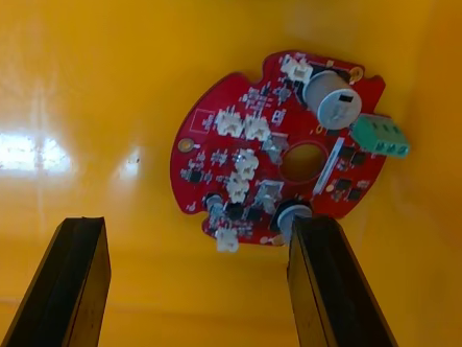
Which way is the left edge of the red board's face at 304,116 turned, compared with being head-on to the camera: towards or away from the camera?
Towards the camera
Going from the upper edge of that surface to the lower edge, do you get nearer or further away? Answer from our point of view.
Further away
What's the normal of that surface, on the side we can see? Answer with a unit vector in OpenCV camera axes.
(0.20, 0.64, -0.74)
